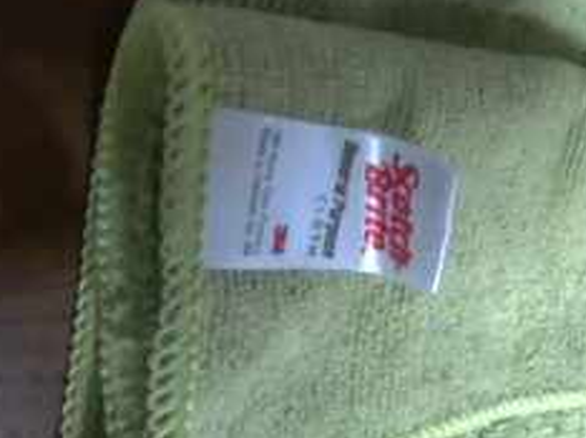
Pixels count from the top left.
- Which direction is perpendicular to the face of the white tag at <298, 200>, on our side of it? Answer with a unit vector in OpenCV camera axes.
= x=0.43, y=0.25, z=-0.87
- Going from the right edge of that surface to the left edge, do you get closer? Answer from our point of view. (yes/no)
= yes
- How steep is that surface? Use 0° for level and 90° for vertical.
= 3 deg
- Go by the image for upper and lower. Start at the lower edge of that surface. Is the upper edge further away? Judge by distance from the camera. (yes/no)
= no
